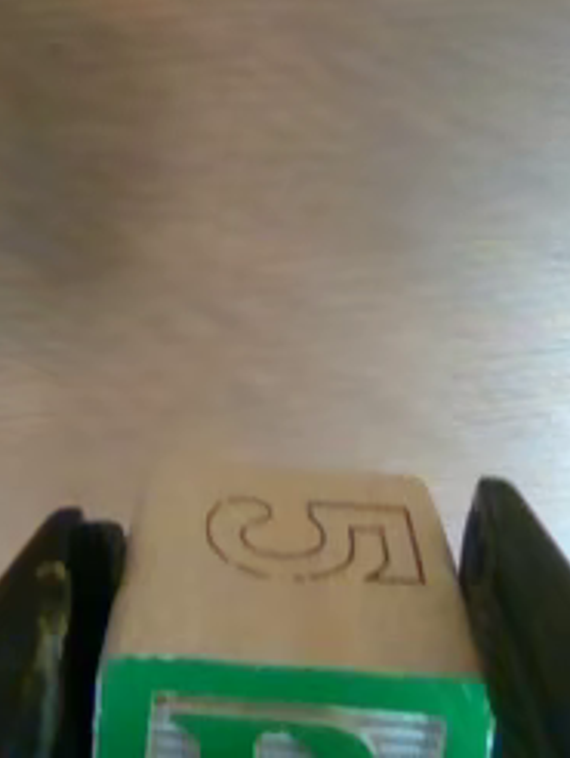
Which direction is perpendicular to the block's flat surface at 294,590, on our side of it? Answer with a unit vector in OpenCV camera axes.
x=0.08, y=-0.91, z=-0.40

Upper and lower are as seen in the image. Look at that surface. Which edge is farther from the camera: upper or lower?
The upper edge

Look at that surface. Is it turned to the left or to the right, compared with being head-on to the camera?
To the right

